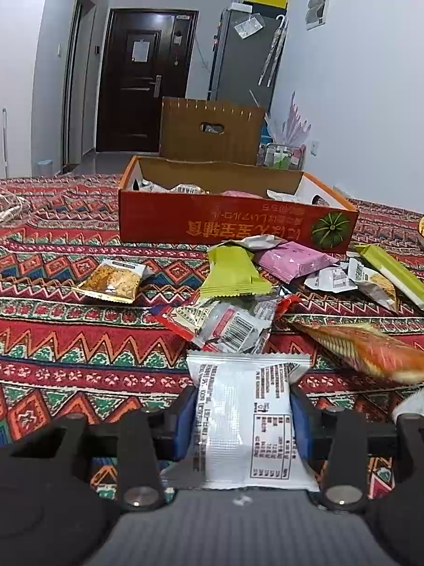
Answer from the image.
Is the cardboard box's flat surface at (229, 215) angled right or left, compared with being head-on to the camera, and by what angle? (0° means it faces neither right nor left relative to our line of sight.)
10 degrees right
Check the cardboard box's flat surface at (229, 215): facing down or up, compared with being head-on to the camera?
down
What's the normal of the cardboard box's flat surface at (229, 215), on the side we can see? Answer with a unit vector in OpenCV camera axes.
(0.12, 0.55, -0.82)
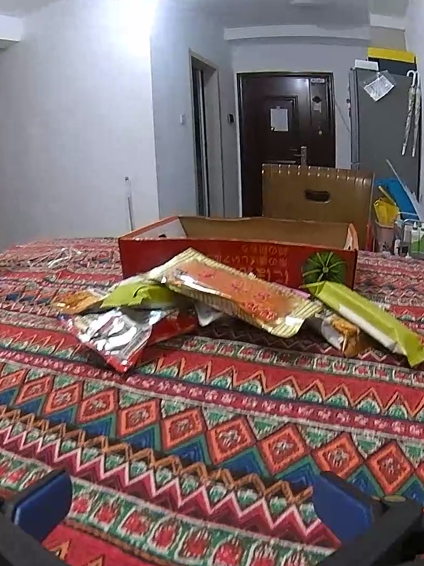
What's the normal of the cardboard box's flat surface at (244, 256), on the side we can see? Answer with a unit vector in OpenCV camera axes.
(-0.30, 0.31, -0.90)
